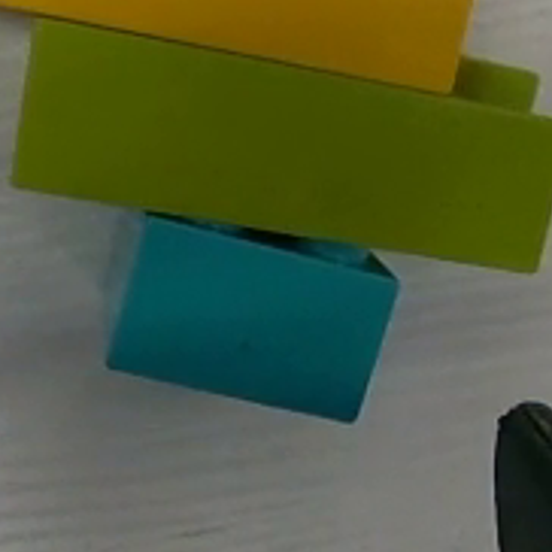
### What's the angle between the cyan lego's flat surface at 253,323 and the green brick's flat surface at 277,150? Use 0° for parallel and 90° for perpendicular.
3 degrees

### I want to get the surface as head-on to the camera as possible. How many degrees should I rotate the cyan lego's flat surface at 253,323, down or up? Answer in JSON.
{"turn": "up", "degrees": 20}

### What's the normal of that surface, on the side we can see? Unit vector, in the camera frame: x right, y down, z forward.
(0.12, 0.31, -0.94)

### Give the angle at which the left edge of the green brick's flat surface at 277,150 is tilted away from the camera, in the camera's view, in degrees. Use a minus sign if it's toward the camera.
-10

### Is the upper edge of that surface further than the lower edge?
Nope

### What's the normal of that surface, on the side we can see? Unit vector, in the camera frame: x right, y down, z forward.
(0.17, 0.28, -0.94)

